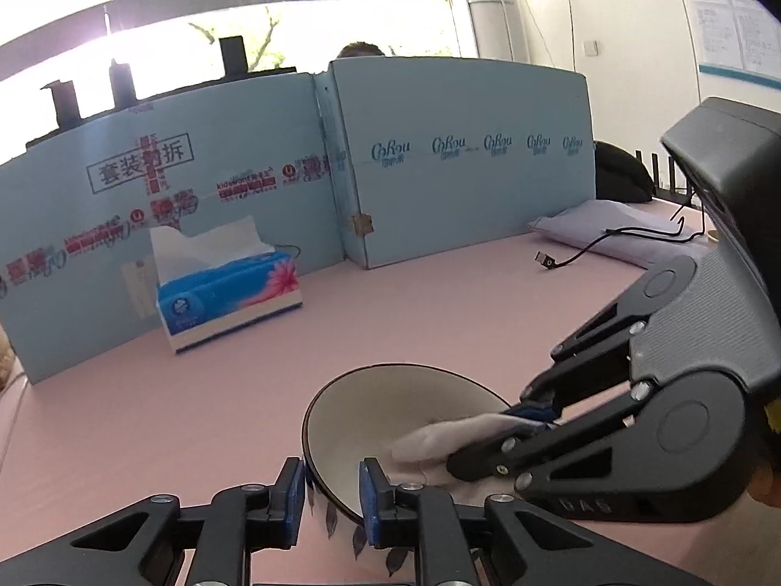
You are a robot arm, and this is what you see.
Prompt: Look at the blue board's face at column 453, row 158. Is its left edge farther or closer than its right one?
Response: Closer

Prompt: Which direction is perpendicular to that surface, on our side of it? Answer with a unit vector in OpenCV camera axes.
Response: x=0.44, y=0.28, z=-0.85

